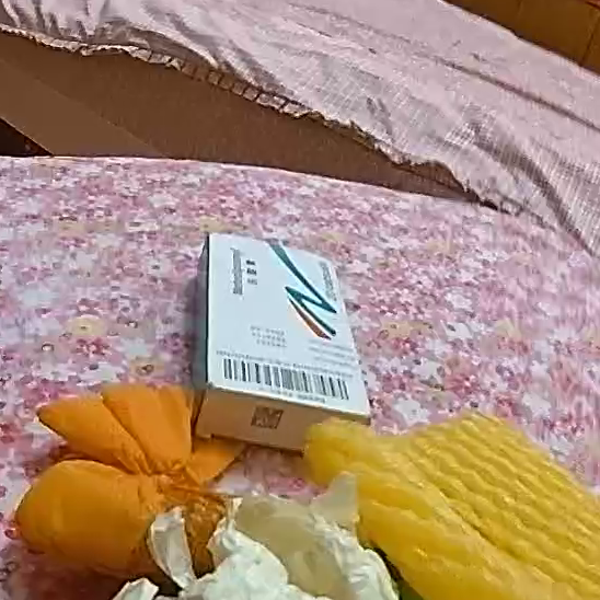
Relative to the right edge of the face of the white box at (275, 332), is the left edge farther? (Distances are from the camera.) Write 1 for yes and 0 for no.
0
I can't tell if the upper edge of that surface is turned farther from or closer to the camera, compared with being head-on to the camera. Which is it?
farther from the camera
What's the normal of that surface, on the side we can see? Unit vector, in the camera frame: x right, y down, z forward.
(0.30, -0.80, -0.52)
